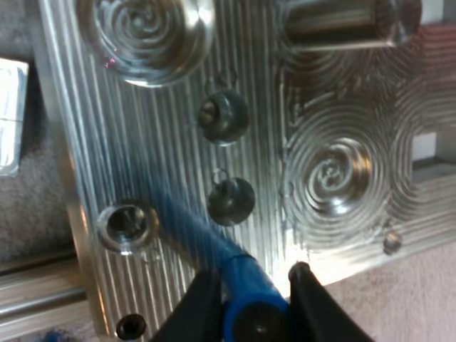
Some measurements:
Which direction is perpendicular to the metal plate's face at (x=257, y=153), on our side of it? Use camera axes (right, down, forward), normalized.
(0.38, 0.24, -0.89)
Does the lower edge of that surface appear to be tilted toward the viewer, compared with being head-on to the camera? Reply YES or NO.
NO
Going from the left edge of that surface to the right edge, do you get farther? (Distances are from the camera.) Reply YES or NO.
YES
